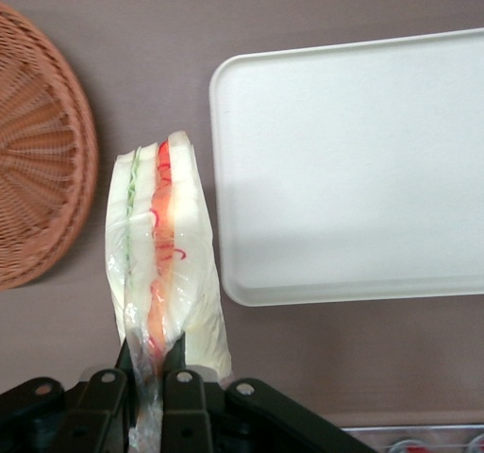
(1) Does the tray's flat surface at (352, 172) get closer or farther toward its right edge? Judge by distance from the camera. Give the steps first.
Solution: Normal (right, down, forward): (0.08, 0.18, -0.98)
Result: farther
